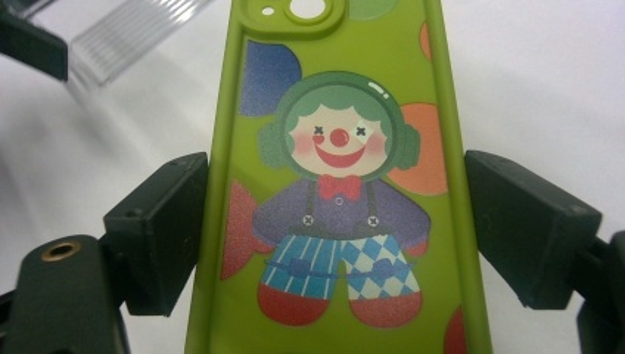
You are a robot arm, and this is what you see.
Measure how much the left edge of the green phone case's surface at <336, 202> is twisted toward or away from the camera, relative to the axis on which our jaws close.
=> 3° away from the camera
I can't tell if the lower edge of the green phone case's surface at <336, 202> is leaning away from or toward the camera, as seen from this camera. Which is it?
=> toward the camera
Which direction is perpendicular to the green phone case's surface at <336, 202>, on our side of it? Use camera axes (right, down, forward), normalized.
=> x=-0.05, y=-0.32, z=-0.95
